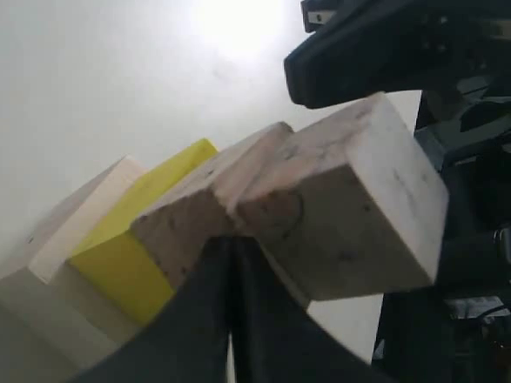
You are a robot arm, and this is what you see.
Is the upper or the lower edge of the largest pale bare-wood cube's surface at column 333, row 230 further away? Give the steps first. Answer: Normal (right, down, forward): (-0.33, 0.57, -0.75)
Result: Lower.
